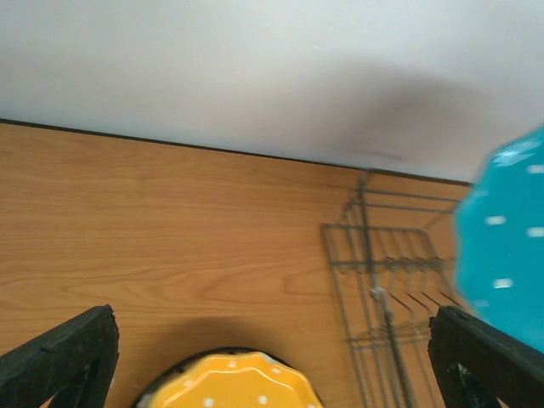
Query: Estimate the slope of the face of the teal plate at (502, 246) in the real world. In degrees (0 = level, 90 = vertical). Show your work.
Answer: Normal (right, down, forward): x=-0.35, y=-0.05, z=-0.94
Up: x=0.37, y=-0.47, z=-0.80
Result: 50 deg.
